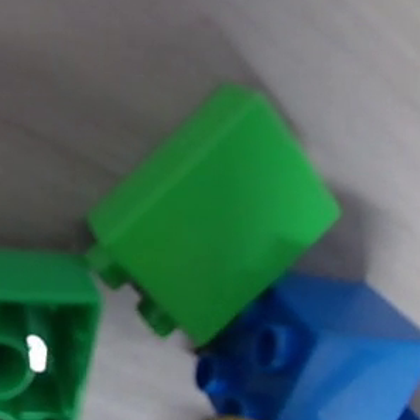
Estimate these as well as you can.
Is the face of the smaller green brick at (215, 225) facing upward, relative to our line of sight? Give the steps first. Normal (right, down, forward): x=0.36, y=0.32, z=-0.88
Result: No
